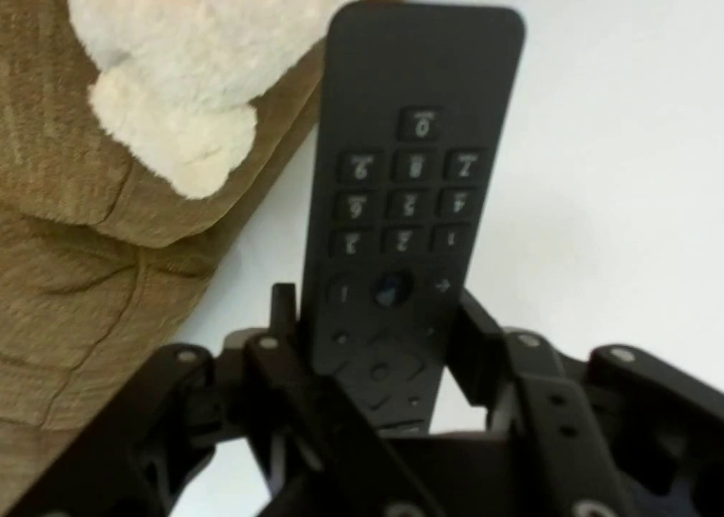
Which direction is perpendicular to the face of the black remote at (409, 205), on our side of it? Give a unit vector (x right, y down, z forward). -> (0.31, 0.40, -0.86)
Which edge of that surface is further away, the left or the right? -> Right.
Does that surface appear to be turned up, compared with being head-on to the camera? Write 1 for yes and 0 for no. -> 0
